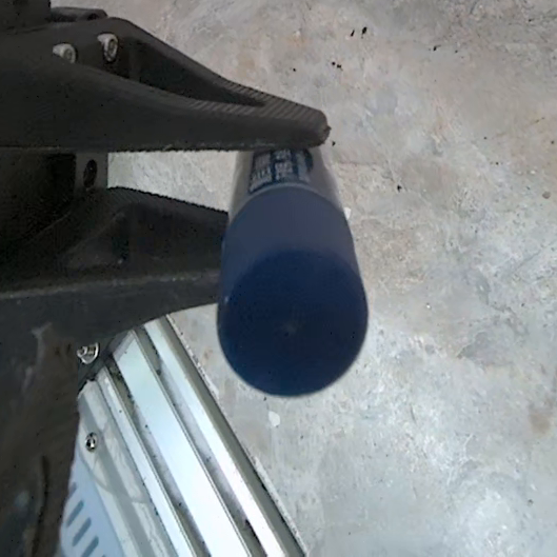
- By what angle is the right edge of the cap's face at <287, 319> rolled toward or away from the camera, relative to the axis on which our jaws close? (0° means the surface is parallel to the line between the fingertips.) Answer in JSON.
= {"direction": "away", "degrees": 8}
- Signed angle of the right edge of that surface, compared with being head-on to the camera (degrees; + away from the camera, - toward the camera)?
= 7
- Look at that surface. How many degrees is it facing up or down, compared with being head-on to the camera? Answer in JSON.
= {"direction": "down", "degrees": 28}
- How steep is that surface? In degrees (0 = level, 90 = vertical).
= 47 degrees
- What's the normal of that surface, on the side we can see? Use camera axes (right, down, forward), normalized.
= (0.09, 0.42, -0.90)
